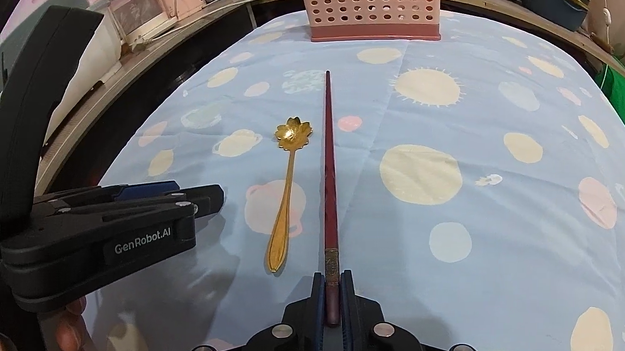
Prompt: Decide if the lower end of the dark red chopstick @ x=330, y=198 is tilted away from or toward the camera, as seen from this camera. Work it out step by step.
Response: Ends: lower x=333, y=326; upper x=327, y=71
Axis, upper to lower (right, down, forward): x=-0.02, y=0.75, z=-0.67
Result: toward the camera

